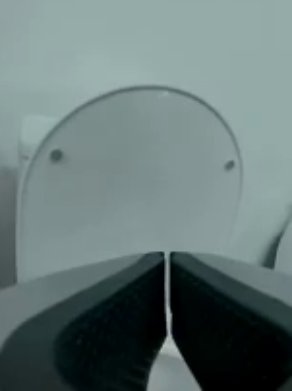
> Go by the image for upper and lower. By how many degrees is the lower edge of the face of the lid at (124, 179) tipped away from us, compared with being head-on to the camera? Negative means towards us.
23
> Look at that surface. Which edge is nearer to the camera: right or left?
Left
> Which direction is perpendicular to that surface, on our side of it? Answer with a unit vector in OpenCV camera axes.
x=0.35, y=0.42, z=-0.84
